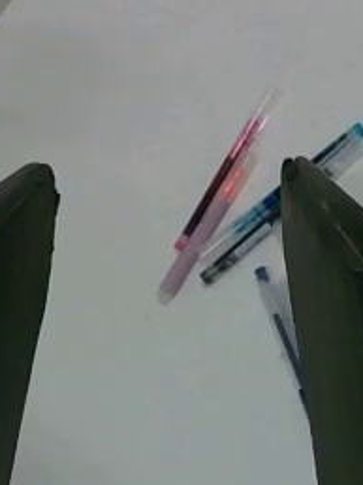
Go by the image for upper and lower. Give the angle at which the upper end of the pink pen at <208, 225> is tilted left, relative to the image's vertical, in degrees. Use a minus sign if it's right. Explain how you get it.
Ends: upper <254, 152>; lower <160, 302>
Result: -32
